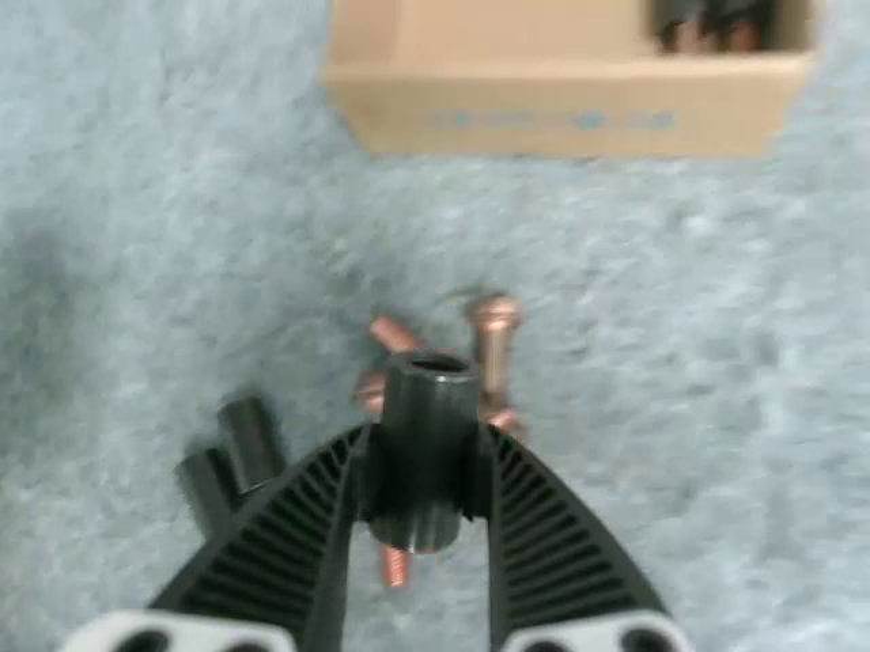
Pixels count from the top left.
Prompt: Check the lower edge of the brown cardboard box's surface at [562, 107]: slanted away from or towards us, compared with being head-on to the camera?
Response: Away from us.

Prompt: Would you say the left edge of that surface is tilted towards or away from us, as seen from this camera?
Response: Away from us.

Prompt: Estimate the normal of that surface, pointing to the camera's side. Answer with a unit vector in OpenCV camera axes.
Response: [-0.15, 0.97, -0.19]

